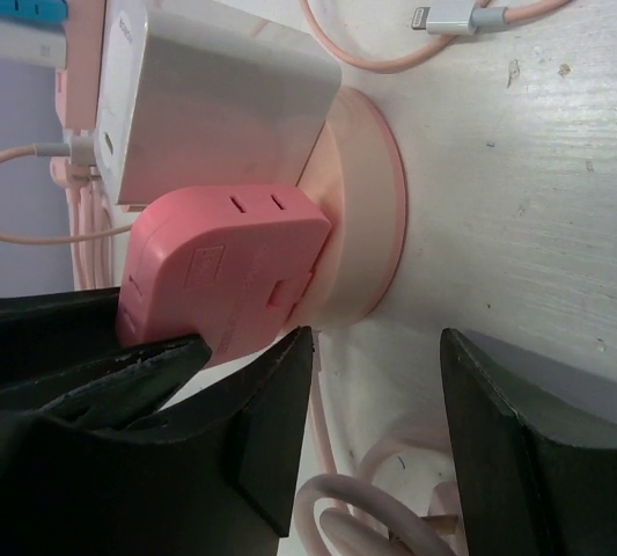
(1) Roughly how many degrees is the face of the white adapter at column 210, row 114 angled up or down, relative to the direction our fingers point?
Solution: 6° down
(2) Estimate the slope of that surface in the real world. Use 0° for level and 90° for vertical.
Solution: 87°
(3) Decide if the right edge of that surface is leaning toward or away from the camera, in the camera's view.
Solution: Away
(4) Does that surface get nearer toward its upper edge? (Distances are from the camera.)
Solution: Yes
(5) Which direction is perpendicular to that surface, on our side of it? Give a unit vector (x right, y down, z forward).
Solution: [0.42, 0.71, -0.56]
